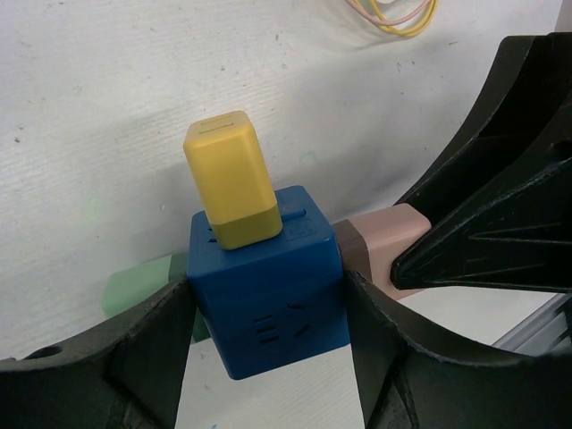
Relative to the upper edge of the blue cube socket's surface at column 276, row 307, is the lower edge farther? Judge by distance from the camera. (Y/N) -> Y
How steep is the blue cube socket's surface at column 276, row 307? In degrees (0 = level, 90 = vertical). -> 19°
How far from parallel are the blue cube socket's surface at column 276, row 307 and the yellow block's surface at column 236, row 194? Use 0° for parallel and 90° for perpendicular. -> 2°
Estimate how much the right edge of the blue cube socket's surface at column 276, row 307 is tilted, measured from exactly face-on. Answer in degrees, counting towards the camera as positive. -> -11
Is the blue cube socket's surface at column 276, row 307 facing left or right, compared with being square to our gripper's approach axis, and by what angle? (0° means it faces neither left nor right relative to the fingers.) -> 12° right
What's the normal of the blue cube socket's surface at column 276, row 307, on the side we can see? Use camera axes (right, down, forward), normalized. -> [0.18, 0.31, -0.93]
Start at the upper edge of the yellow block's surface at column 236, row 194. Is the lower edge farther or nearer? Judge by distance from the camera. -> farther
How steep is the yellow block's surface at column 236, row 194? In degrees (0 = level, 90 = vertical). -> 19°
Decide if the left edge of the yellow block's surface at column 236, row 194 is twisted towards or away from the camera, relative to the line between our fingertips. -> towards
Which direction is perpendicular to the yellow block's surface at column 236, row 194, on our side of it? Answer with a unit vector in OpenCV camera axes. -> [0.21, 0.33, -0.92]
